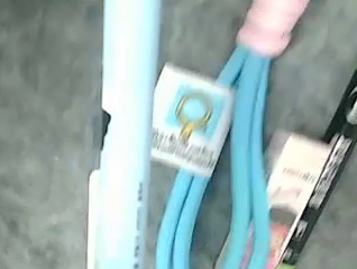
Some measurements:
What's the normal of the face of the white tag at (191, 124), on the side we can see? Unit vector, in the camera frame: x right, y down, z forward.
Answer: x=0.08, y=0.14, z=-0.99
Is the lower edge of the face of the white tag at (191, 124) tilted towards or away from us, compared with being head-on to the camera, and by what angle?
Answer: 7° away from us
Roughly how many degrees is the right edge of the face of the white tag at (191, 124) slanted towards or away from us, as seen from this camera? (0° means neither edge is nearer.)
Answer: 6° away from us
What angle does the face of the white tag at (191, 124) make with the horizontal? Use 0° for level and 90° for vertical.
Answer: 0°
